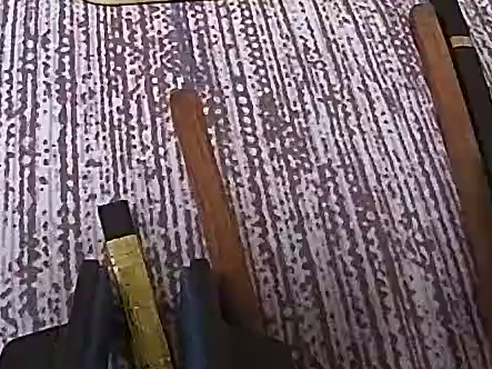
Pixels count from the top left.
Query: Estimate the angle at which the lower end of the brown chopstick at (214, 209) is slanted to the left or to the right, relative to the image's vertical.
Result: 16 degrees right
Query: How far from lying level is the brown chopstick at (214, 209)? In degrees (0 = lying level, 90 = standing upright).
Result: 0 degrees
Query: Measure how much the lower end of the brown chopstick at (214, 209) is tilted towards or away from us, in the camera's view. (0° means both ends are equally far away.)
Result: 29 degrees towards
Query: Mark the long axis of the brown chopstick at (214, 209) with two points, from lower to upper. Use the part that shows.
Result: (249, 330) and (178, 89)
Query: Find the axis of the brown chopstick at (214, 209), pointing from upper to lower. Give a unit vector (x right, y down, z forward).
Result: [0.28, 0.83, -0.48]
